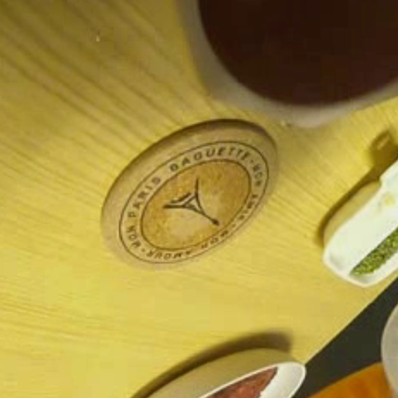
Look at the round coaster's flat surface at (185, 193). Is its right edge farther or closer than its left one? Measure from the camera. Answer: Farther
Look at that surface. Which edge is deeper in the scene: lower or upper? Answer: The lower edge
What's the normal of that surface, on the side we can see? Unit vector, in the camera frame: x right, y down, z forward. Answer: (0.52, 0.61, -0.60)
